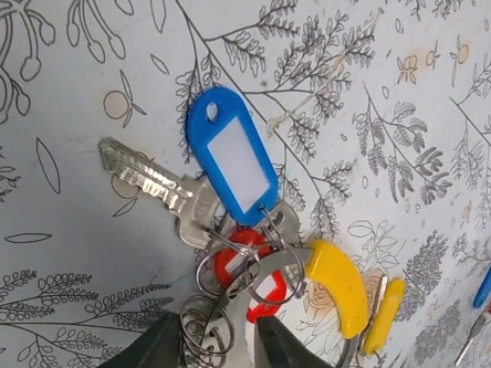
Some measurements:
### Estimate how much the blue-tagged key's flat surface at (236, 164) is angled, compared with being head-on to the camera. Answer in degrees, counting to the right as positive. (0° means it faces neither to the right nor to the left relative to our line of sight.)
41

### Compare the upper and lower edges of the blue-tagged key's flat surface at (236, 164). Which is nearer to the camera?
upper

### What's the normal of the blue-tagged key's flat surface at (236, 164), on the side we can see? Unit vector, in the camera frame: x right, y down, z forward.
(0.66, 0.23, -0.72)

